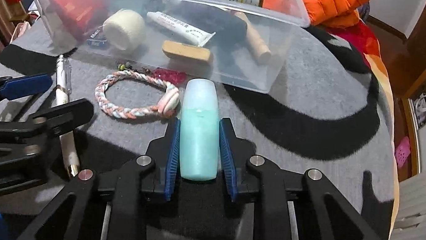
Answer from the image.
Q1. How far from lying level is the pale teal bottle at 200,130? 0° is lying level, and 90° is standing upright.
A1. 5 degrees

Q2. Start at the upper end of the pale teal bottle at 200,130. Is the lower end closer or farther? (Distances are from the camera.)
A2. closer

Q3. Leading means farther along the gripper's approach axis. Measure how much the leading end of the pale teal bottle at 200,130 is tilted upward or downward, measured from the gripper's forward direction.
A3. up by 38 degrees

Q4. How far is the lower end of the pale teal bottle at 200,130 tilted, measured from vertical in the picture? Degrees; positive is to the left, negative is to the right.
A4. -1

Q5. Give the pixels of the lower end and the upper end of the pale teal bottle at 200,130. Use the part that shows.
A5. 201,181 and 199,78

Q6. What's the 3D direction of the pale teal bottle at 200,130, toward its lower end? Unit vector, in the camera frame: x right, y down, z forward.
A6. [0.05, 0.91, -0.41]

